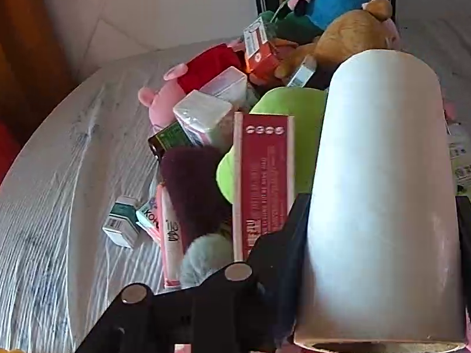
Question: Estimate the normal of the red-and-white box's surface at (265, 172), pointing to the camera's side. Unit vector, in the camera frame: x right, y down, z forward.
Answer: x=-0.12, y=-0.20, z=-0.97

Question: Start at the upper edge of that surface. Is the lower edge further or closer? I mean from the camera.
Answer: closer

